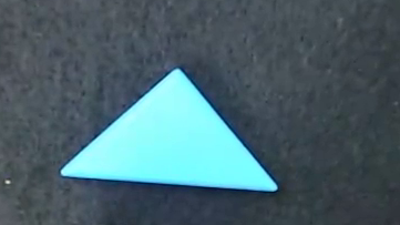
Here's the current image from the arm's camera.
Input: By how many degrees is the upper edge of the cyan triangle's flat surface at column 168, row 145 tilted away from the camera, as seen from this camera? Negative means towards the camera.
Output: -9
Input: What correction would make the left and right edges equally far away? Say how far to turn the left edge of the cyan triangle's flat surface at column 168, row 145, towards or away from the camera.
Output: Turn it 2° away from the camera
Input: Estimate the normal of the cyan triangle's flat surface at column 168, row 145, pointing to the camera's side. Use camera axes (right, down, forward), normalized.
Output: [0.09, 0.10, -0.99]
